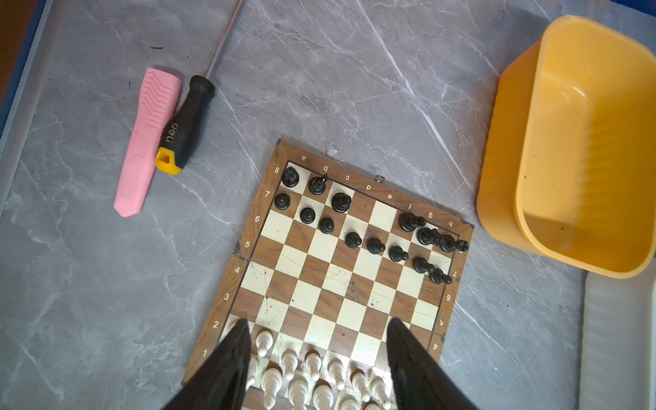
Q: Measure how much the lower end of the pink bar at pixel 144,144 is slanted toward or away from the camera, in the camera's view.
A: Toward the camera by 5°.
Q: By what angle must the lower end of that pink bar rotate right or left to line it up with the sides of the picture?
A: Turn it right by 15°.
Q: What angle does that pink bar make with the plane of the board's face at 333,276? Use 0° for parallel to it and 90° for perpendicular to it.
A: 4°.
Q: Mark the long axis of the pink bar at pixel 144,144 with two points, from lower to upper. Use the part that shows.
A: 125,216 and 164,71
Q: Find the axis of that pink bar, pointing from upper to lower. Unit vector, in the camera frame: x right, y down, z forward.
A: [-0.23, 0.97, -0.06]
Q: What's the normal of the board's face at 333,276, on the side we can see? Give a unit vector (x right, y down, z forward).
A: [0.16, -0.08, -0.98]
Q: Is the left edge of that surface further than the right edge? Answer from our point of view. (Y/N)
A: N
